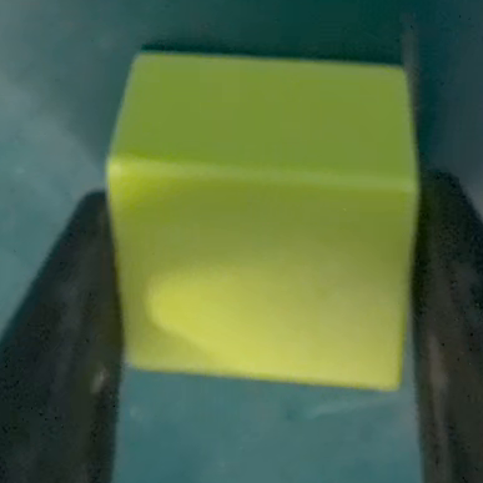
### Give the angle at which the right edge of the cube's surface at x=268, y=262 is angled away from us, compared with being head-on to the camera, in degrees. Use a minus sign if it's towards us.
-4

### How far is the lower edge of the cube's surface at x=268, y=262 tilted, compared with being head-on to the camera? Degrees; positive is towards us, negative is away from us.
-51

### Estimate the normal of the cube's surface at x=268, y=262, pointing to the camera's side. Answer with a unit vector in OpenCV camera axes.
(-0.07, 0.76, -0.65)

